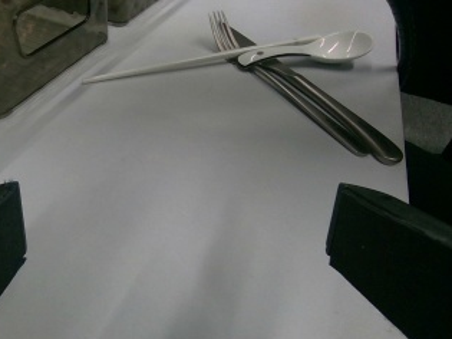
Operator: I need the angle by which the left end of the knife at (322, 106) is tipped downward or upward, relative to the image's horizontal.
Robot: 38 degrees up
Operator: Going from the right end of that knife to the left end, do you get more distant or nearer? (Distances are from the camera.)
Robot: more distant
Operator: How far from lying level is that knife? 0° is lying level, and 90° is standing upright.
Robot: 1 degree
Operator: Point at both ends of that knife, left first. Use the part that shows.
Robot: (257, 56) and (396, 164)
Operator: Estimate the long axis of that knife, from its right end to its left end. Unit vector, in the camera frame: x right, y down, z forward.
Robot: [-0.56, -0.70, 0.45]
